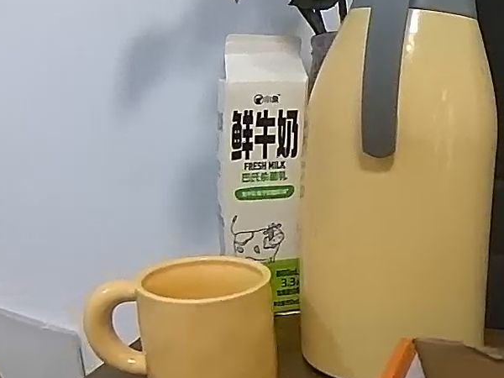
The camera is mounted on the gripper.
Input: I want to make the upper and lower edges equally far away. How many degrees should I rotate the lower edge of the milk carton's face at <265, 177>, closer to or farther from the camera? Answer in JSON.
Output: {"turn": "closer", "degrees": 7}
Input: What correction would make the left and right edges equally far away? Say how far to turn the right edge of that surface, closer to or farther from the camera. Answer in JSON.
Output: {"turn": "closer", "degrees": 5}
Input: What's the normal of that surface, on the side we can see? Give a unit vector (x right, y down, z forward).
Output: (0.07, 0.14, -0.99)
